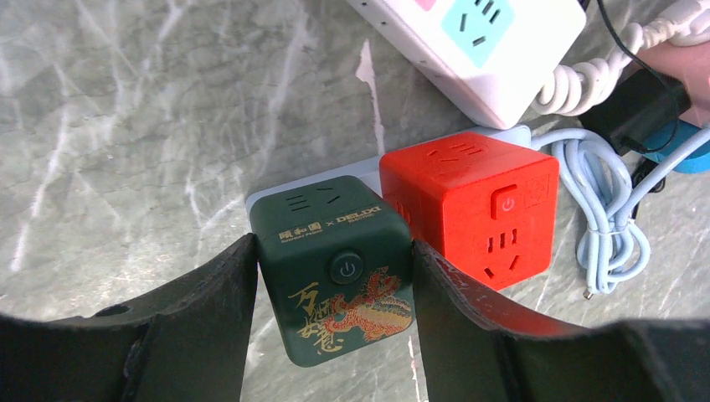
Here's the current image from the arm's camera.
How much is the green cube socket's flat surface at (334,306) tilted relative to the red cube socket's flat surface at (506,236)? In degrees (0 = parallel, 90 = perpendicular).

2°

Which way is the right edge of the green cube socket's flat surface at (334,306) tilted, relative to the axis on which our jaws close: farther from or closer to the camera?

farther

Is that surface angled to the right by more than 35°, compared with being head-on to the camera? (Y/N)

N

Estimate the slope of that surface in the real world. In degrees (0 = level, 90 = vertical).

4°

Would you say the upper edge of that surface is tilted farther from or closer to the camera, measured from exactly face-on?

closer

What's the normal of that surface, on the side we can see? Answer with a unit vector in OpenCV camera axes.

[0.29, 0.34, -0.89]

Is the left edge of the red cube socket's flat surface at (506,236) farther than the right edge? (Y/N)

N

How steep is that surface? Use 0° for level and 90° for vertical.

2°

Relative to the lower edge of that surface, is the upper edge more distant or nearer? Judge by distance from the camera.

nearer

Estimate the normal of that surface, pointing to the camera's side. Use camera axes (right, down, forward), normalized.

[0.33, 0.34, -0.88]

